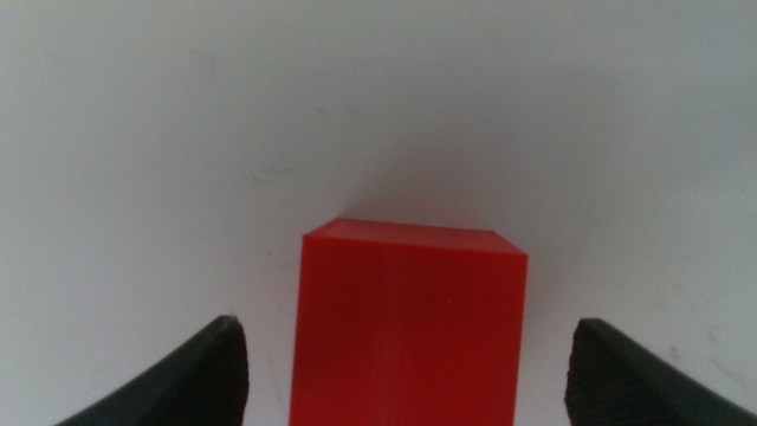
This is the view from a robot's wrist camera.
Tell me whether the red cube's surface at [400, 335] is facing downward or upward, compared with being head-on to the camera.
Down

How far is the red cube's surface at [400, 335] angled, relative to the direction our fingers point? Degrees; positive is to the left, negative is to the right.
1

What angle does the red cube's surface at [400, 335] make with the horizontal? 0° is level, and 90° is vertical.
3 degrees

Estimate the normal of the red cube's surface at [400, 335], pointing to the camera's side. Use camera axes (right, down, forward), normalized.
(-0.02, 0.09, -1.00)

